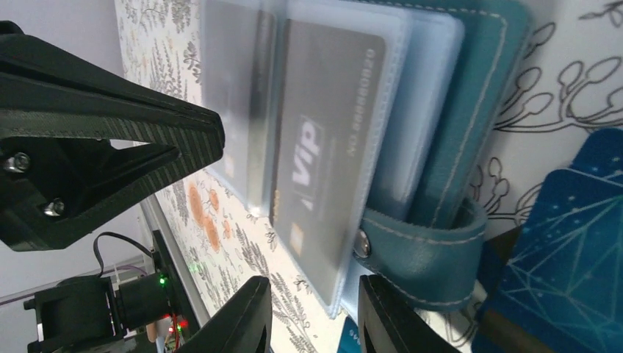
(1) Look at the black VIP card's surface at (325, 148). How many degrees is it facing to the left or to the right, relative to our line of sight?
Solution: to the left by 56°
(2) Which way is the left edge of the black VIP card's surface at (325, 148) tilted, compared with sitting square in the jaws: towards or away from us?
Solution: away from us
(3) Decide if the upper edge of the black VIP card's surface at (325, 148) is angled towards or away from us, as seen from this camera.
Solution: towards us
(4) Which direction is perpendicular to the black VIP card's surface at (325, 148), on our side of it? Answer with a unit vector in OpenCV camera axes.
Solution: [-0.85, 0.14, -0.51]
